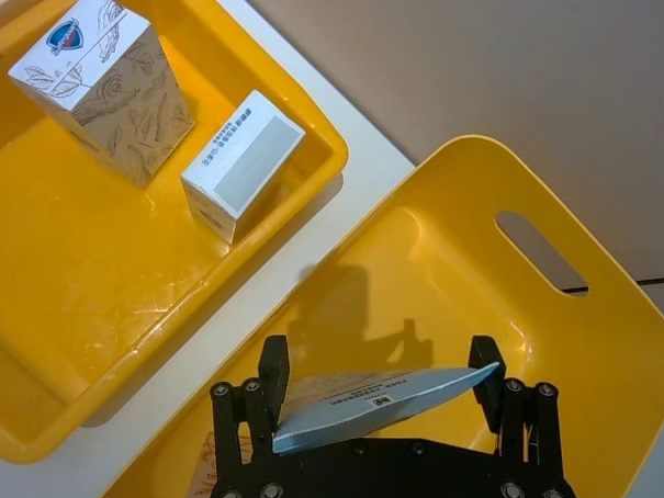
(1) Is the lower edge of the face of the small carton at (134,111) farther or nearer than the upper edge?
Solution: Farther.
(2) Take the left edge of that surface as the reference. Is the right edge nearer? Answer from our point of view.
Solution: No.
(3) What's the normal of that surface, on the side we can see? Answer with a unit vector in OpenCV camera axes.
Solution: (0.84, 0.54, -0.06)
